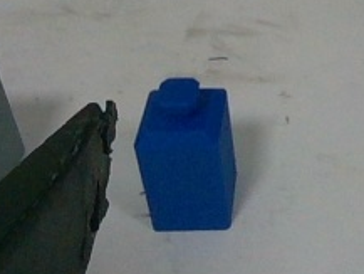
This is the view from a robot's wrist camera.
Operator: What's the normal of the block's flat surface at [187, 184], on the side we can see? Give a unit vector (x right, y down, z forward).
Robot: (-0.11, 0.72, -0.68)
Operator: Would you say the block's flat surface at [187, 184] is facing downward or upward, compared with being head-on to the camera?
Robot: down
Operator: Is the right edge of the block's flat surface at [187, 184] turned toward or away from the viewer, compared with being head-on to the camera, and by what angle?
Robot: toward by 9 degrees
